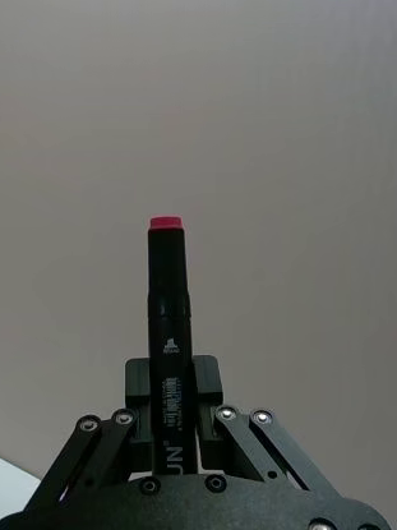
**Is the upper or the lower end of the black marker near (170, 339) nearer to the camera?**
The lower end.

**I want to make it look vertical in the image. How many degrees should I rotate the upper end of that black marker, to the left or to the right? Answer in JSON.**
{"turn": "right", "degrees": 3}

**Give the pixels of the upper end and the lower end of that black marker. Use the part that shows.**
(164, 217) and (176, 473)

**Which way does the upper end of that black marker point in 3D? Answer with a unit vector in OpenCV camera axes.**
(-0.07, -0.95, 0.30)

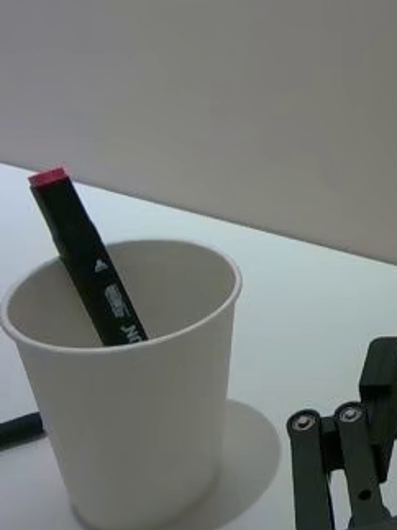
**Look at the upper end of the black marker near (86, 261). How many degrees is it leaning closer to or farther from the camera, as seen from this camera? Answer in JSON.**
{"direction": "closer", "degrees": 4}

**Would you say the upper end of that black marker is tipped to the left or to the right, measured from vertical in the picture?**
Left.

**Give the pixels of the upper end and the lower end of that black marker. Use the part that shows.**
(43, 172) and (128, 347)

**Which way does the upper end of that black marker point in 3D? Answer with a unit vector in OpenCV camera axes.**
(-0.40, -0.91, -0.12)

